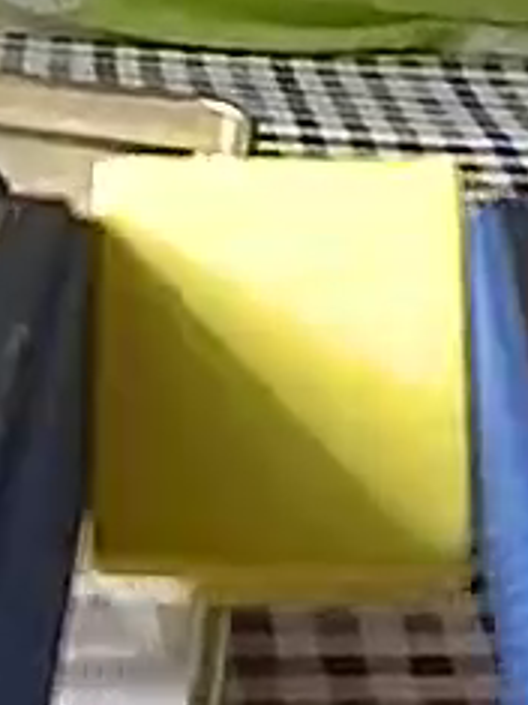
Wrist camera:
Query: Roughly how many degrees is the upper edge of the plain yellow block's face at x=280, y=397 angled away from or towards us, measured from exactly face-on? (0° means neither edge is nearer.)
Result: Towards us by 2 deg.
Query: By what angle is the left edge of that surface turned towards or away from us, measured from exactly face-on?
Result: Away from us by 4 deg.
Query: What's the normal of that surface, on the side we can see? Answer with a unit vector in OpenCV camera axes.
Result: (-0.08, 0.00, -1.00)
